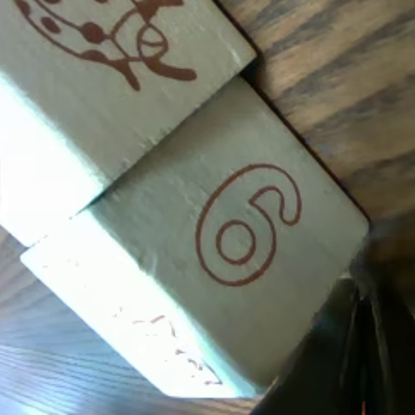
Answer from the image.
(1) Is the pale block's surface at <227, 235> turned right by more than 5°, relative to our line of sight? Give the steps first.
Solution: Normal (right, down, forward): x=0.33, y=-0.07, z=-0.94
Result: Yes.
